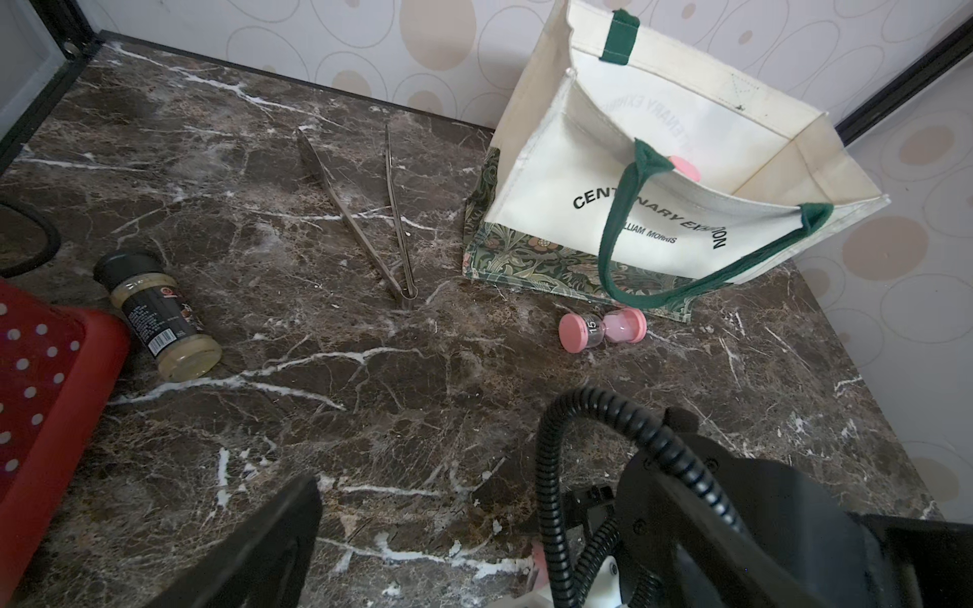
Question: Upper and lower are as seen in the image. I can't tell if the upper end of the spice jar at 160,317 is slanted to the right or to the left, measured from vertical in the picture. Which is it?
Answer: Left.

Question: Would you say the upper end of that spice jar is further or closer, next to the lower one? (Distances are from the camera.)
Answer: Further.

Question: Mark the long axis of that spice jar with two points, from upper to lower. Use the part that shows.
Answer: 117,250 and 198,377

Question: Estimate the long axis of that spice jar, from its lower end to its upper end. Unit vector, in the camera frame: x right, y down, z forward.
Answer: [-0.64, -0.76, 0.12]

